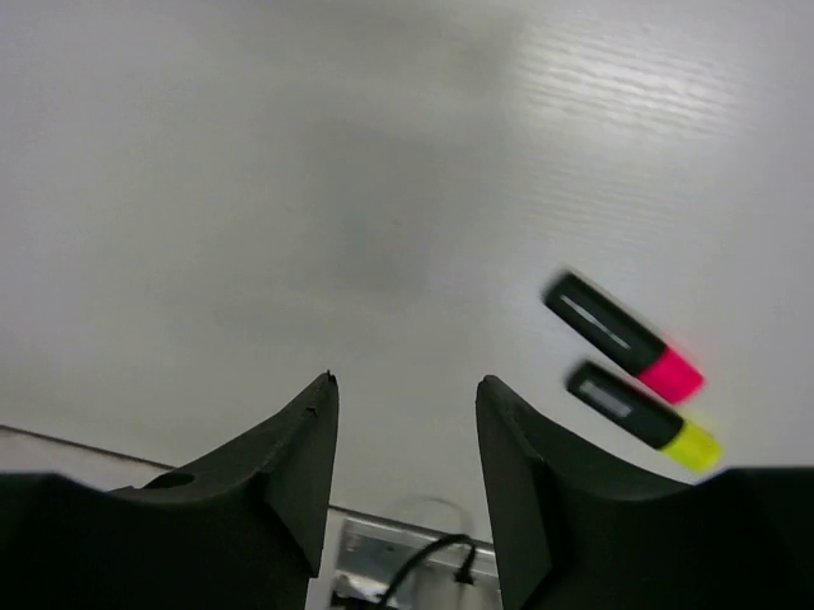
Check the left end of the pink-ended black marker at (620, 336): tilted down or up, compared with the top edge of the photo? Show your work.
Ends: left (554, 283); right (692, 395)
Result: up
